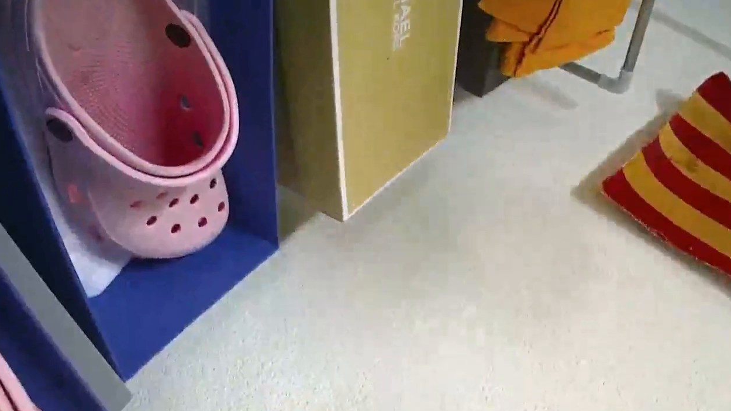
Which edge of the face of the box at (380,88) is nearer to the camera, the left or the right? left
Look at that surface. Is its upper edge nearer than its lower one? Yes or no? yes
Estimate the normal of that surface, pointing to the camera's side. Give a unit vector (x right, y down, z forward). x=0.79, y=0.36, z=-0.50
